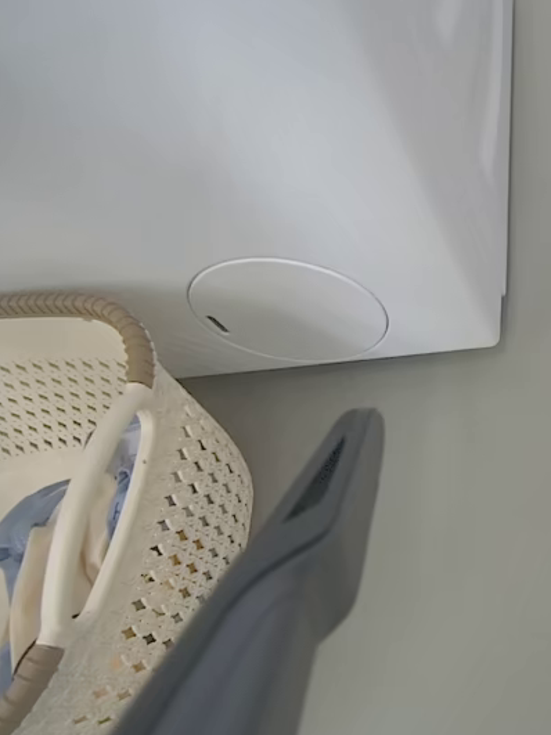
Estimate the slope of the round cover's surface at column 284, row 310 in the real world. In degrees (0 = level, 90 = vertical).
90 degrees

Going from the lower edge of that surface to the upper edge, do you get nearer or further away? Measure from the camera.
nearer

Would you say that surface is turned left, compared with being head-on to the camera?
yes

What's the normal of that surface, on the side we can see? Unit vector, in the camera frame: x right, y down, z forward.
(-0.16, 0.89, -0.43)

